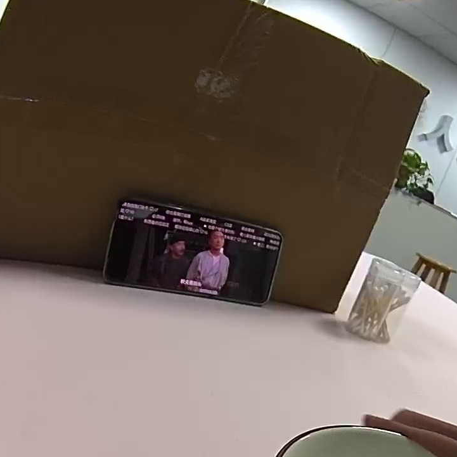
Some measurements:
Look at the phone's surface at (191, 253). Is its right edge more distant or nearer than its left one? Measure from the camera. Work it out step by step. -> Normal (right, down, forward): (0.36, 0.02, -0.93)
Result: more distant
